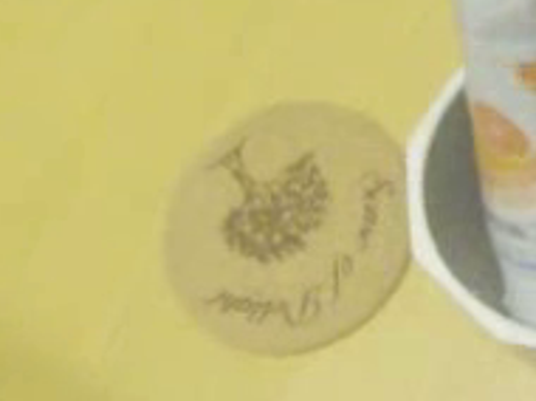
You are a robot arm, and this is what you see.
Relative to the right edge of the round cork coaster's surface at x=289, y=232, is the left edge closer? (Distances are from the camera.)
No.
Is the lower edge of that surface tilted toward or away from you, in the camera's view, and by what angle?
Toward me by 22°.
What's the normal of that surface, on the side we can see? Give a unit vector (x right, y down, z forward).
x=-0.46, y=-0.38, z=-0.81
